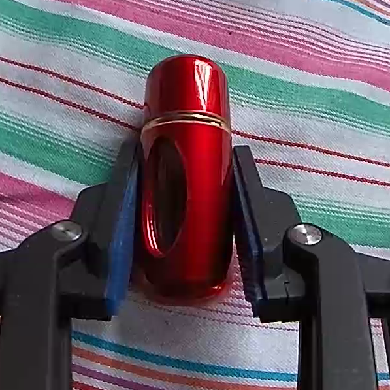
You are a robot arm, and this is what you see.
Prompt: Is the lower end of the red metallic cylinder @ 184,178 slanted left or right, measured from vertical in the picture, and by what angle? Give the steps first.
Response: Ends: lower 183,300; upper 186,55
Result: 1 deg left

